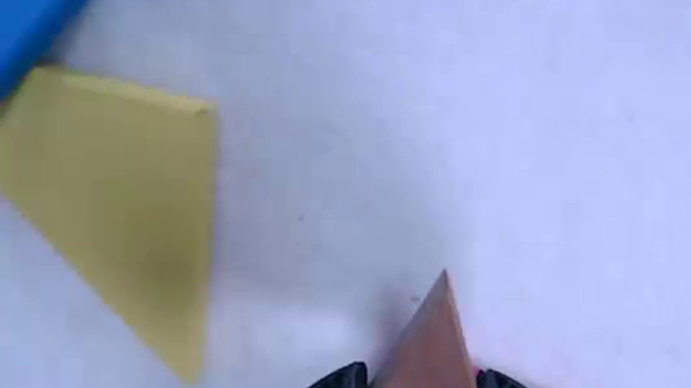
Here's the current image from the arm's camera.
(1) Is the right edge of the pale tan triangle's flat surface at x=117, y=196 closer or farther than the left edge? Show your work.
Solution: Normal (right, down, forward): x=-0.14, y=0.27, z=-0.95
Result: closer
